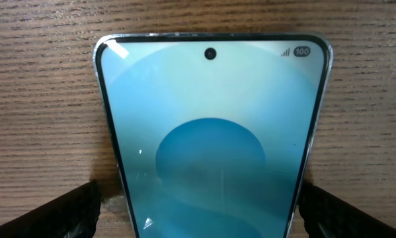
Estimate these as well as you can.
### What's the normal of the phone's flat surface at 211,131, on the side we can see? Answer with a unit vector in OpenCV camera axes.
(-0.03, 0.41, -0.91)

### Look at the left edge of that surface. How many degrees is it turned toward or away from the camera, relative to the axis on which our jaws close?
0°

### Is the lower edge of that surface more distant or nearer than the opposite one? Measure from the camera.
More distant

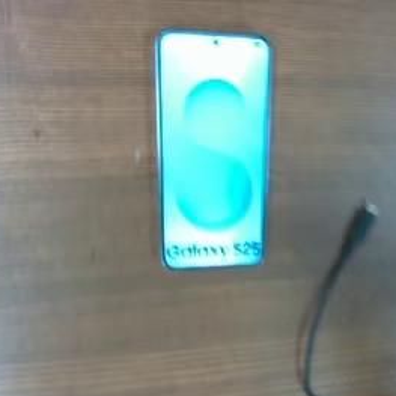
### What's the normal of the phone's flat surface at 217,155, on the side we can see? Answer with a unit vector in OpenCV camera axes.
(0.15, 0.16, -0.98)

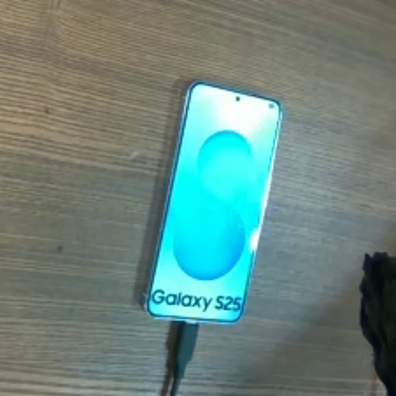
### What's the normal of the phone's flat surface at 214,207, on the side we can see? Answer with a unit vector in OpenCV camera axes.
(0.47, 0.17, -0.87)

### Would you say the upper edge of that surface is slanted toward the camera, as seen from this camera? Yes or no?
Yes

